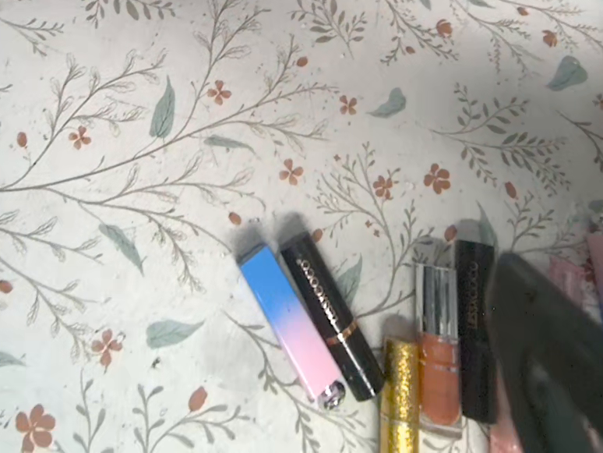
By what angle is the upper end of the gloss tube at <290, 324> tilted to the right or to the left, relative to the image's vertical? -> Left by 29 degrees
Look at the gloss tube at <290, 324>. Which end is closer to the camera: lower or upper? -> Upper
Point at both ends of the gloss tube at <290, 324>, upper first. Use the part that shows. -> <251, 251> and <335, 406>
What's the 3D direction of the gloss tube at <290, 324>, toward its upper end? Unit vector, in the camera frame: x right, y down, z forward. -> (-0.53, -0.83, -0.19)
